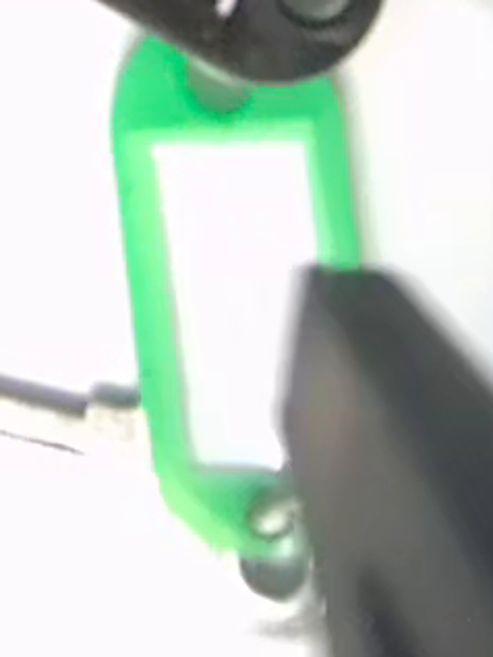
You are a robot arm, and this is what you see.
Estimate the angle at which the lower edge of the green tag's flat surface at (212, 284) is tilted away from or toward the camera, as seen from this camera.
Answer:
away from the camera by 27°
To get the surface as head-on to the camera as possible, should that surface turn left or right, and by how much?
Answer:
turn it right by 1°
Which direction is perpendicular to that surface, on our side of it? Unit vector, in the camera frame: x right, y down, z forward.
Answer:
x=0.01, y=0.47, z=-0.88
